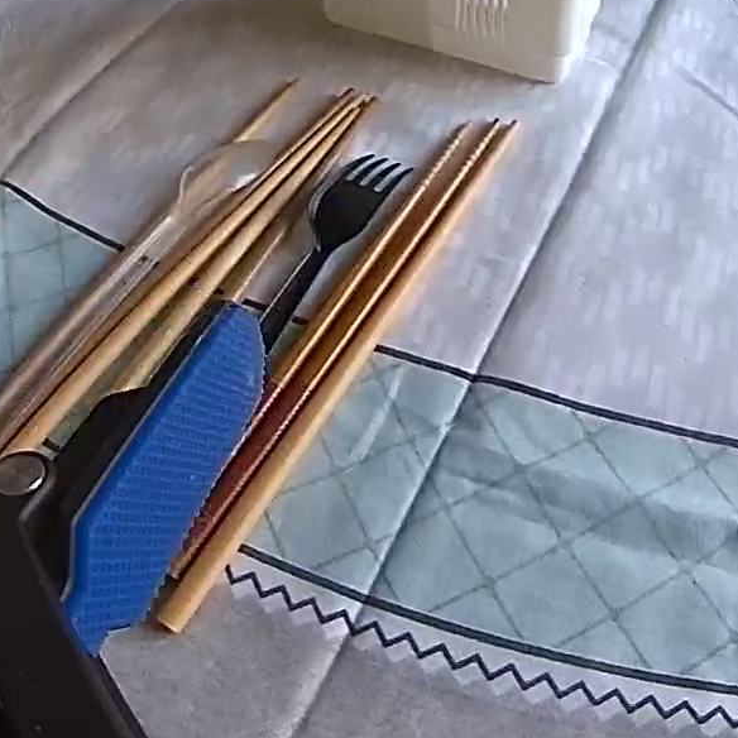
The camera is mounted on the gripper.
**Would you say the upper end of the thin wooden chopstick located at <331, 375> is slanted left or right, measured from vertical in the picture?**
right

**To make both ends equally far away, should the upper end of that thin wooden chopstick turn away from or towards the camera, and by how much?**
turn it 24° towards the camera

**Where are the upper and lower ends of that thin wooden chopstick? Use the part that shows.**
<508, 122> and <162, 625>

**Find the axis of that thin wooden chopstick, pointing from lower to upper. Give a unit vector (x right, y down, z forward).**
[0.51, -0.77, 0.37]

